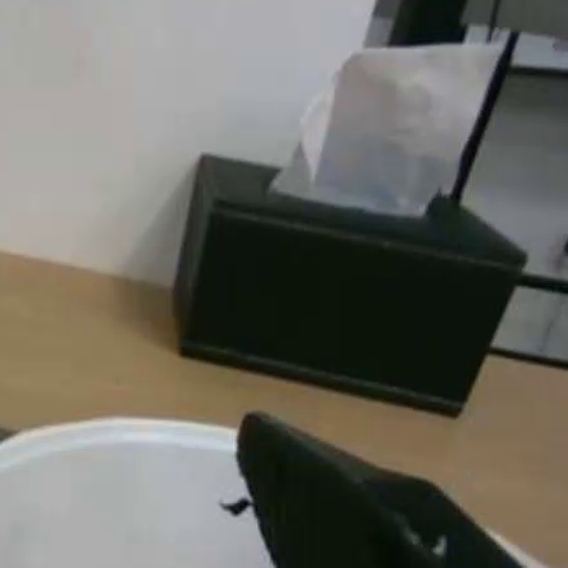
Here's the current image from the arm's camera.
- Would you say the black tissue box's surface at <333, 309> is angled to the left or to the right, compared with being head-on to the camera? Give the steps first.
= Normal (right, down, forward): x=0.20, y=0.32, z=-0.93
Result: To the right
